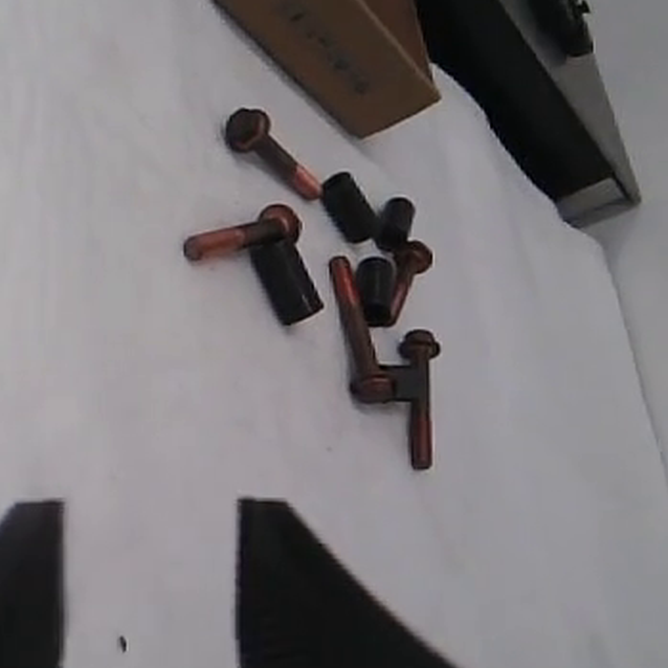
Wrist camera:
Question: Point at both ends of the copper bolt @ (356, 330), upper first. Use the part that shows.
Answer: (336, 257) and (376, 405)

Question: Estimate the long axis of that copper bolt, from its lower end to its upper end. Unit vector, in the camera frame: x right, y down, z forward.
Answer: (-0.20, -0.83, 0.51)

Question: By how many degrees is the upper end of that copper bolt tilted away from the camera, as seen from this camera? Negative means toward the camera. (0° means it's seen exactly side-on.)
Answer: 31

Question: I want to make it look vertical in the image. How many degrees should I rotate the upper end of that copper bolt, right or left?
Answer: Turn it right by 15°

